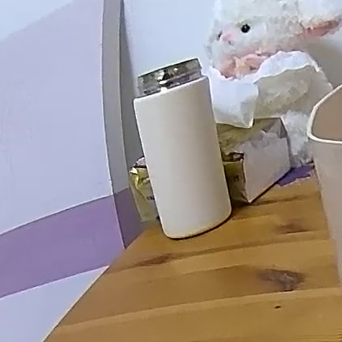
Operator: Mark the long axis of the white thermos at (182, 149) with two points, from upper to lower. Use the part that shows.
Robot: (167, 65) and (201, 234)
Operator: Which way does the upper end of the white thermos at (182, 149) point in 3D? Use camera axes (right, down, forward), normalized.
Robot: [-0.28, -0.94, -0.22]
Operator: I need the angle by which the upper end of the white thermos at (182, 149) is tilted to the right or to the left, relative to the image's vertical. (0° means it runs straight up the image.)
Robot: Left by 11°
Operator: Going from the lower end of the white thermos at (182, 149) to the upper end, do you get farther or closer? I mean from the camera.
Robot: Closer
